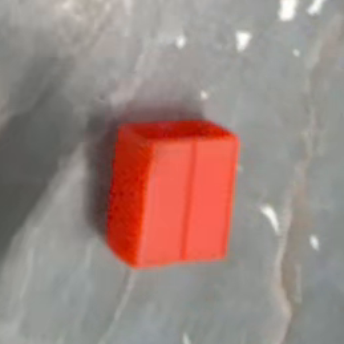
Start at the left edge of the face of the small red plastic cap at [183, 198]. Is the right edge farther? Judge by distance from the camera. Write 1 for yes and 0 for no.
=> 1
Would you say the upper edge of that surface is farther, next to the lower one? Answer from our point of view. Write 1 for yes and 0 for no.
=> 0
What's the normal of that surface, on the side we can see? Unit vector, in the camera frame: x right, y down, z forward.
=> (0.56, 0.38, -0.73)
